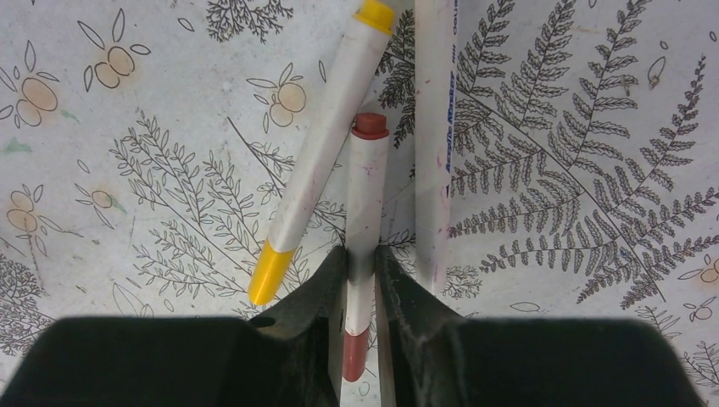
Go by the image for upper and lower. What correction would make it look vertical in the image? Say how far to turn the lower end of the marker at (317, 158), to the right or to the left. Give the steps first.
Ends: lower (256, 304); upper (383, 3)
Result: turn it 23 degrees right

